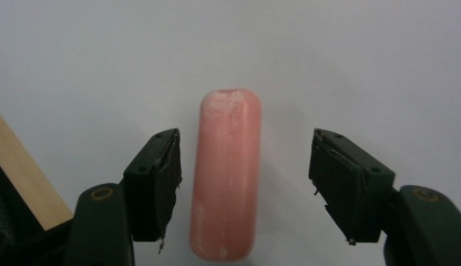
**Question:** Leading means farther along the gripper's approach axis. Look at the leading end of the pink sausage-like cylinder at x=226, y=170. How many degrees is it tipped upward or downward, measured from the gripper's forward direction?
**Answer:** Upward by 62 degrees

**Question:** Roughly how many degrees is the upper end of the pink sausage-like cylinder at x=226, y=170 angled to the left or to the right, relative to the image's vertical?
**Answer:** To the right by 5 degrees

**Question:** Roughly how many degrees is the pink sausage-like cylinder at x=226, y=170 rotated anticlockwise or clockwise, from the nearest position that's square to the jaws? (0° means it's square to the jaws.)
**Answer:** Clockwise by 5 degrees

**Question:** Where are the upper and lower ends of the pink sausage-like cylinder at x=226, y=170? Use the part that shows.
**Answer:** x=233, y=88 and x=218, y=260

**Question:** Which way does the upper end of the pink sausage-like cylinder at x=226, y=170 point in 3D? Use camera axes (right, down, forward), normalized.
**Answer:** (0.08, -0.98, 0.18)

